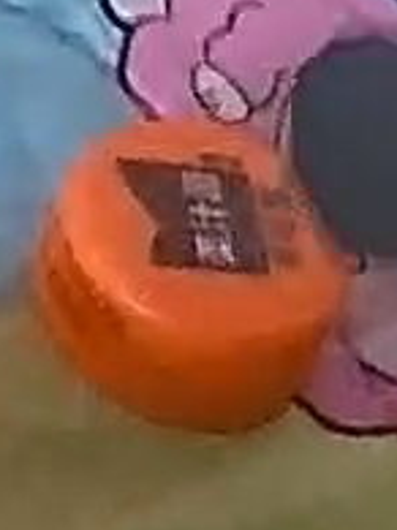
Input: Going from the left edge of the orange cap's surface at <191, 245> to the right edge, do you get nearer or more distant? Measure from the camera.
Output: More distant
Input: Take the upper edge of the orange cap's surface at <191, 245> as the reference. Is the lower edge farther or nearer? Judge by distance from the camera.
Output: Nearer
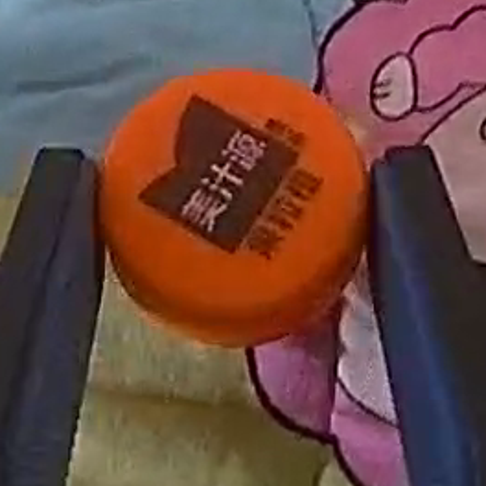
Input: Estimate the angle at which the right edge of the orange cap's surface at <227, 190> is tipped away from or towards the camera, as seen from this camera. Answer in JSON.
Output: {"direction": "towards", "degrees": 2}
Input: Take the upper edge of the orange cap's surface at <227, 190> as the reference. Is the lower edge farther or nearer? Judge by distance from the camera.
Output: Nearer
